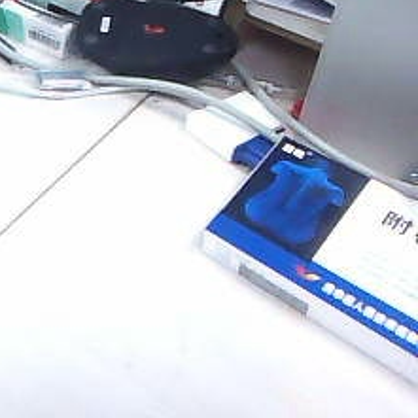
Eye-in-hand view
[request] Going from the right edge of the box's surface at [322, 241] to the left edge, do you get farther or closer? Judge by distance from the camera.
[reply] Closer.
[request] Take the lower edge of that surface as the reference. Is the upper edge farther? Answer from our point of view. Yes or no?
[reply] Yes.
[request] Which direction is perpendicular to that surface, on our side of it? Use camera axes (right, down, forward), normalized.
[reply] x=0.11, y=-0.59, z=-0.80
